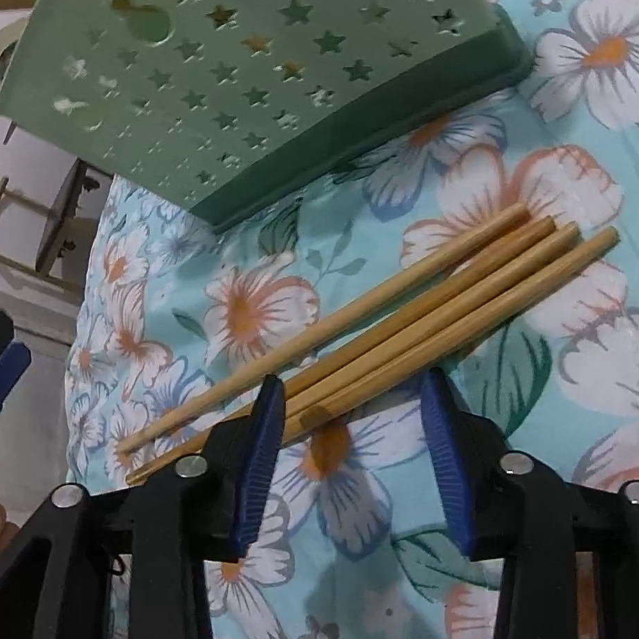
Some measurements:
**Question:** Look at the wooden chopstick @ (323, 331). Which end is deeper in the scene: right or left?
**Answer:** the left end

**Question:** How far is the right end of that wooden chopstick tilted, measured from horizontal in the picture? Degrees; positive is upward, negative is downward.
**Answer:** 31

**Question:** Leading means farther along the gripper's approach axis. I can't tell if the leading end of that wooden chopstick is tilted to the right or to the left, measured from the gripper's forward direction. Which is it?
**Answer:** to the left

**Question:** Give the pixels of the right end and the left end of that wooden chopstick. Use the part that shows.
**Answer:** (525, 206) and (118, 451)

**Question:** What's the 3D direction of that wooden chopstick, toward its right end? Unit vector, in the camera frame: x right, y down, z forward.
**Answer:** [0.73, -0.46, -0.51]

